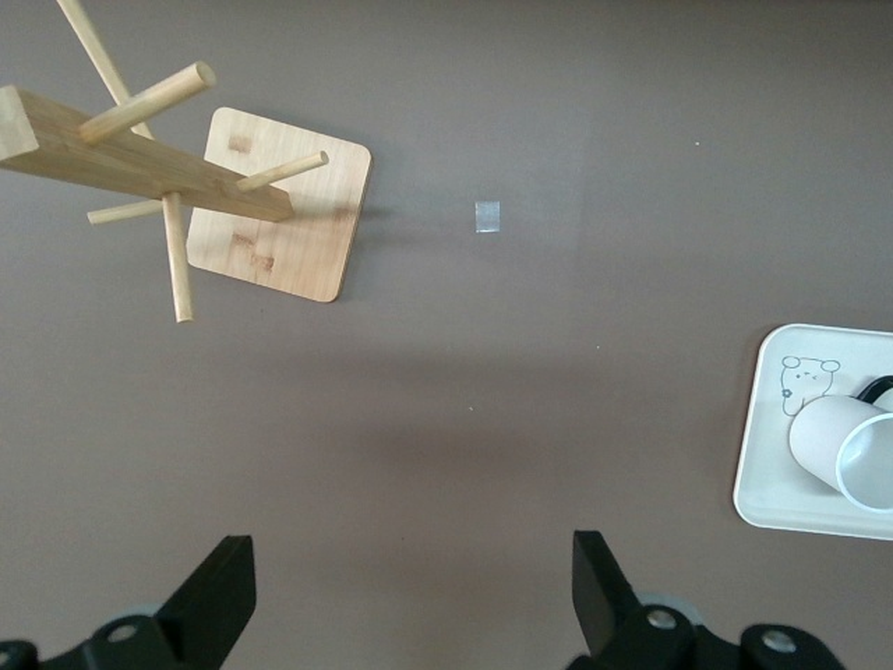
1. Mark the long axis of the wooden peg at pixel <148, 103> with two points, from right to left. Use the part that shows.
<211, 70> and <82, 138>
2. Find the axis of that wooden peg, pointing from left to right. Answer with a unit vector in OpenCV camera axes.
[0.88, -0.13, -0.47]
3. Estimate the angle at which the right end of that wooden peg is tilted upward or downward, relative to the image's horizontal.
Up by 28 deg.
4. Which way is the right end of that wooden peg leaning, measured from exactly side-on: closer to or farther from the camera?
Closer.
